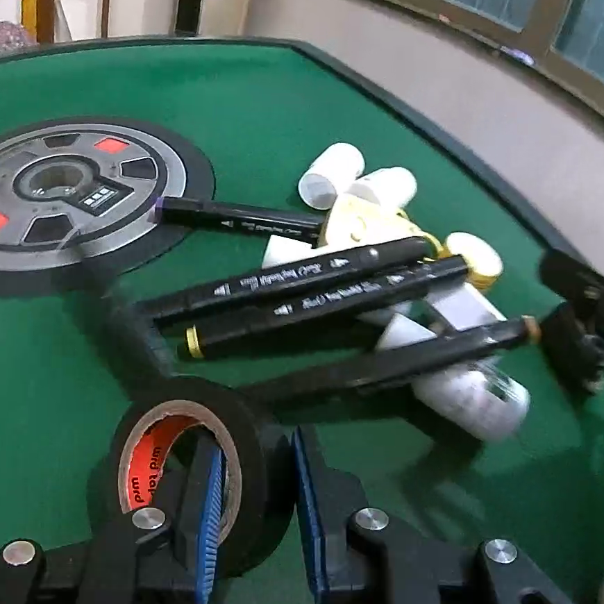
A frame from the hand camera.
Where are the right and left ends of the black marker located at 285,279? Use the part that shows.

432,247 and 139,316

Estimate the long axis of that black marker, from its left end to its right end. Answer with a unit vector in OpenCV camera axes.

[0.97, -0.23, 0.11]

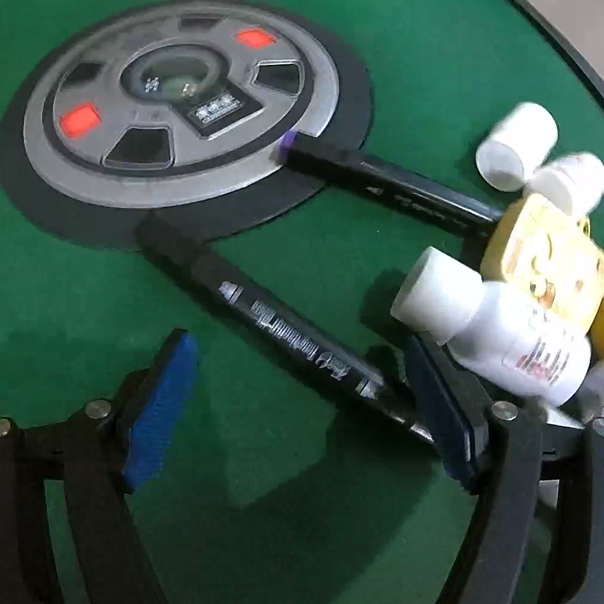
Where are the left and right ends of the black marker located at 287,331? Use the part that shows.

142,219 and 440,430

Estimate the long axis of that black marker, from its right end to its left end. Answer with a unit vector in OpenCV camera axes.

[-0.81, -0.56, 0.15]

